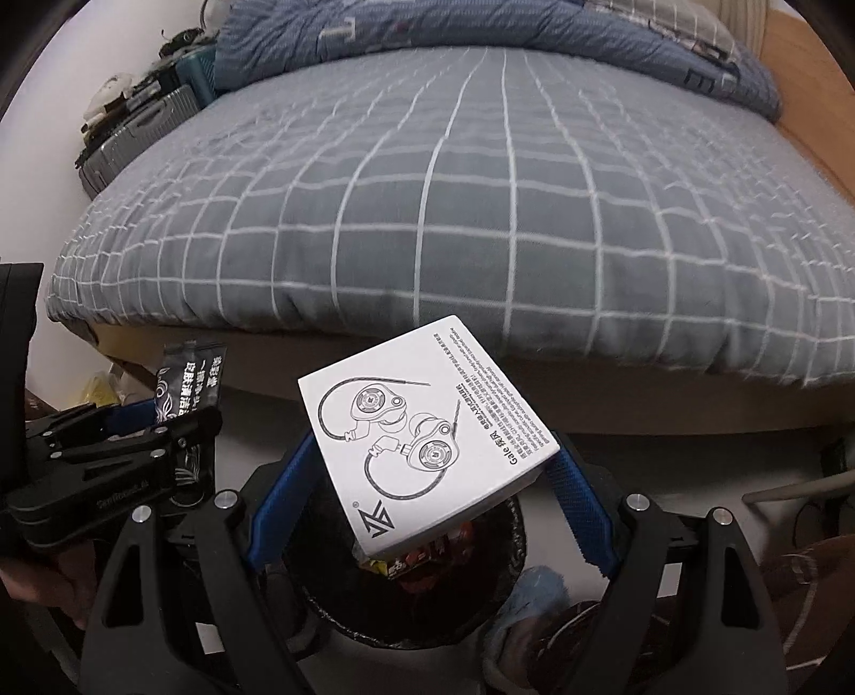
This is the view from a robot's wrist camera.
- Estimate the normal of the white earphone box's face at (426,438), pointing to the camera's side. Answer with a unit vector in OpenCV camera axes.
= [-0.06, -0.63, -0.77]
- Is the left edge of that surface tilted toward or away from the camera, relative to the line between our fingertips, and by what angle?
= away from the camera by 3 degrees
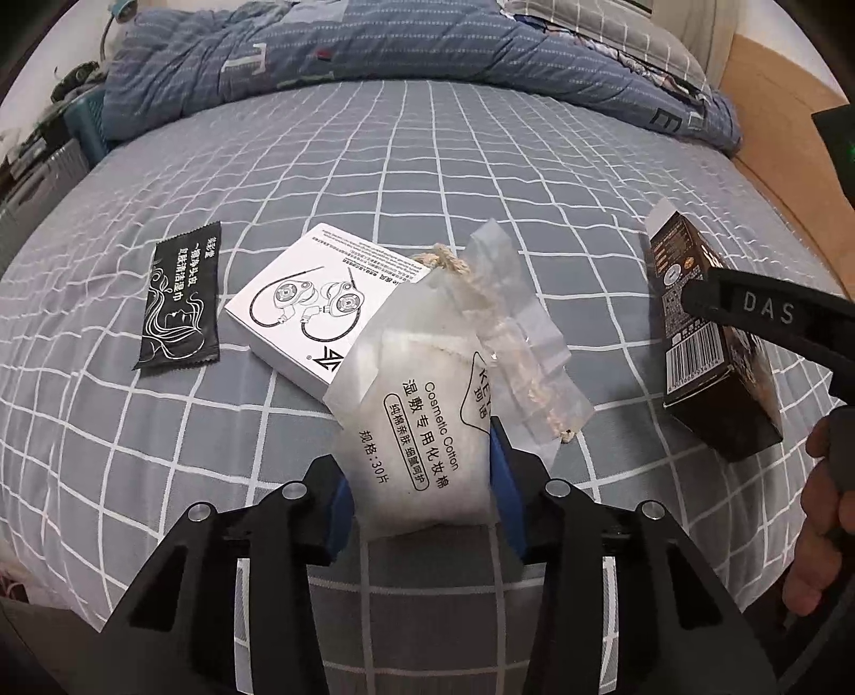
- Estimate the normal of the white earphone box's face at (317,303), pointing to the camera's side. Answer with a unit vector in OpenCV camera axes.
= [0.06, -0.53, -0.85]
